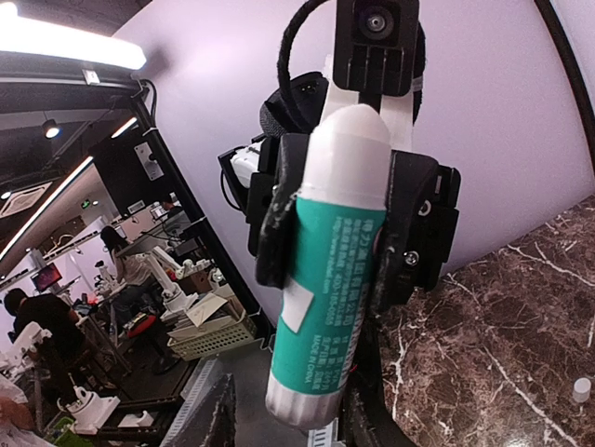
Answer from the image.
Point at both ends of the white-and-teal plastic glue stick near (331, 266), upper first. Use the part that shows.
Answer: (352, 103) and (302, 428)
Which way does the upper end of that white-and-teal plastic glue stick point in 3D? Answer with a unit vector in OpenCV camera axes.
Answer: (0.12, -0.98, -0.14)
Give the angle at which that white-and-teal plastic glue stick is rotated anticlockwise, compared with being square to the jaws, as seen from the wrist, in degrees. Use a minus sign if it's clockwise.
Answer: -8
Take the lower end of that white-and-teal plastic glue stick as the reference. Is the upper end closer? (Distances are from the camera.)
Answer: Yep
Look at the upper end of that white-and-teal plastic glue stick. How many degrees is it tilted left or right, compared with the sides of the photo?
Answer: 9 degrees right
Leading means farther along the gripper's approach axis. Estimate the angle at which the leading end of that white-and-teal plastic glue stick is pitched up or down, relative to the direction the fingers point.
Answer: 73 degrees up
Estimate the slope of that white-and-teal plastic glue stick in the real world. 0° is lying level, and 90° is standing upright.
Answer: 55 degrees
